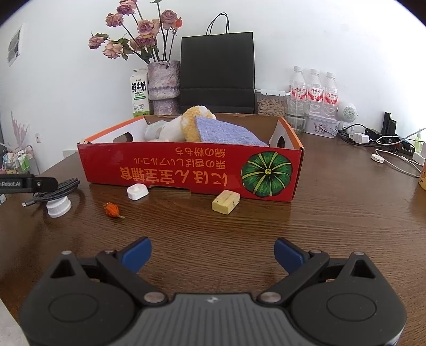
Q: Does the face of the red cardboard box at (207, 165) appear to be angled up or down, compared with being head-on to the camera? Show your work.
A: Normal (right, down, forward): x=-0.20, y=0.48, z=-0.86
Result: down
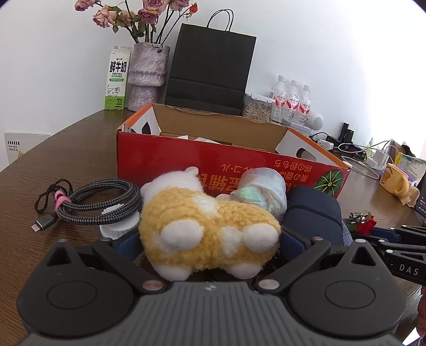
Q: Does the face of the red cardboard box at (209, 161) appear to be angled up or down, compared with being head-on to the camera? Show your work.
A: Normal (right, down, forward): x=0.12, y=0.52, z=-0.85
Result: down
